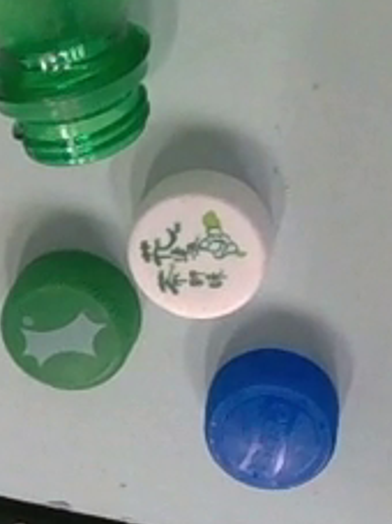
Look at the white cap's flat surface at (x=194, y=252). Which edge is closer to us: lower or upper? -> Upper.
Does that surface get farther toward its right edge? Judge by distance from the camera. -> No.
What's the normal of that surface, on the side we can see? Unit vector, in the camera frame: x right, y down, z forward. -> x=-0.14, y=0.41, z=-0.90
